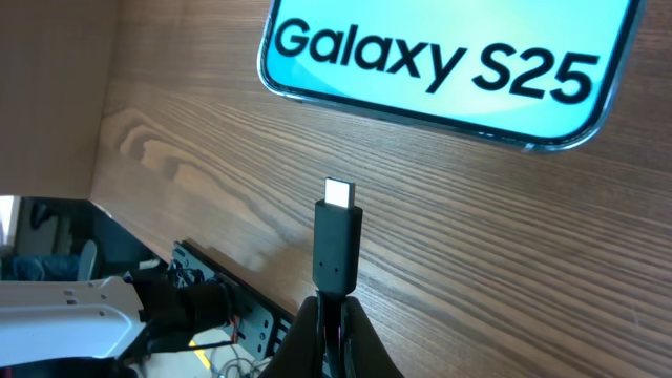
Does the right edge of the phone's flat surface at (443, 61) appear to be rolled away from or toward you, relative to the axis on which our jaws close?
Toward.

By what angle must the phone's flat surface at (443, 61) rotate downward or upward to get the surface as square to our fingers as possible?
Turn it 28 degrees down.

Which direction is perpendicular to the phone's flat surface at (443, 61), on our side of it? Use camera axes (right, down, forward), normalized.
x=-0.33, y=-0.05, z=-0.94

